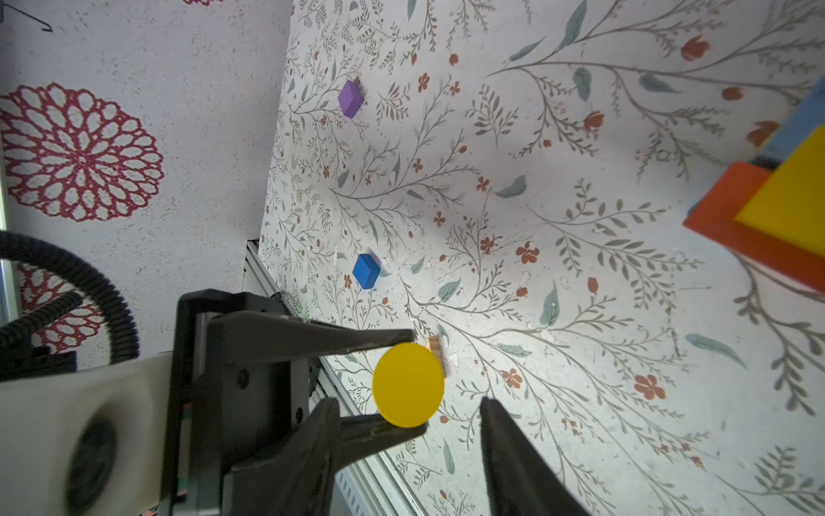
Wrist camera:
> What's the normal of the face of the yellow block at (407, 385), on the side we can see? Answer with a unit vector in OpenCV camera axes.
x=0.08, y=-0.22, z=-0.97
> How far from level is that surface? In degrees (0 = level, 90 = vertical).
51°
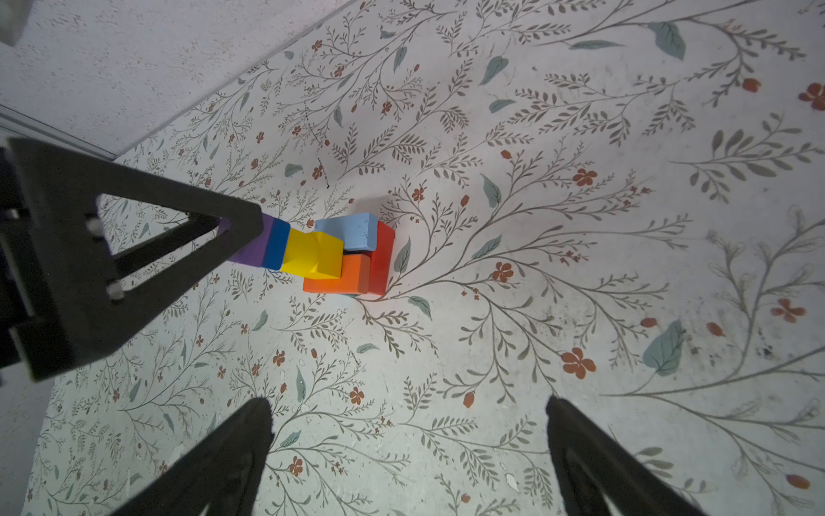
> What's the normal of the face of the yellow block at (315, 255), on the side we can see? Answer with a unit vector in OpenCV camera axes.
x=0.90, y=-0.04, z=-0.44
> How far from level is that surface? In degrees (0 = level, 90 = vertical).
89°
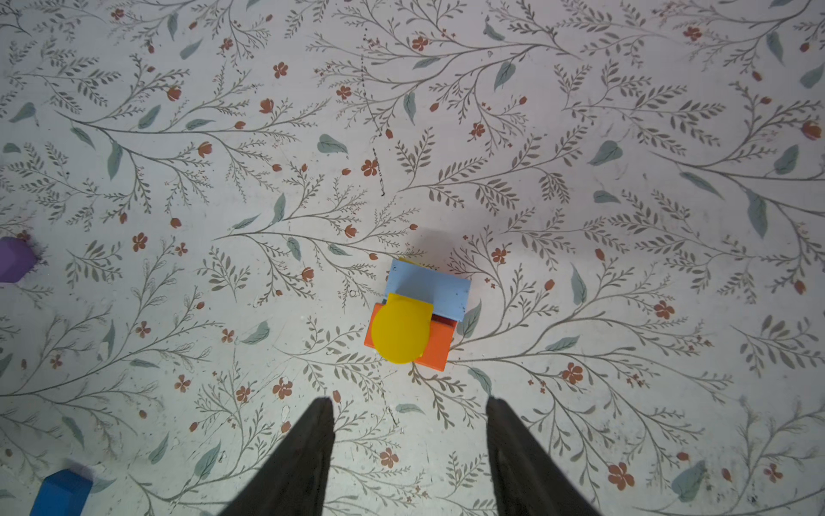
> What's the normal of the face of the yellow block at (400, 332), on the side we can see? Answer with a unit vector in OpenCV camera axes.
x=-0.10, y=-0.12, z=-0.99
